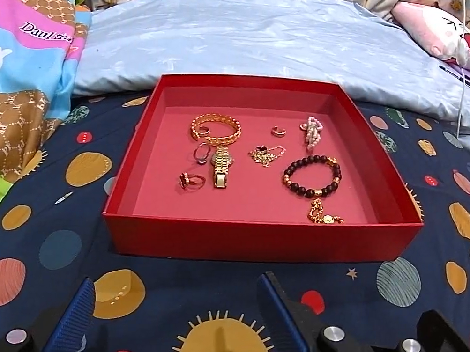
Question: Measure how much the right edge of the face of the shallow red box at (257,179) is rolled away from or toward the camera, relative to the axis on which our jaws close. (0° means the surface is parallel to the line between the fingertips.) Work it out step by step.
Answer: Normal (right, down, forward): (0.07, -0.73, -0.68)
Line between the fingertips: (0.97, 0.02, 0.22)
Result: toward by 6°

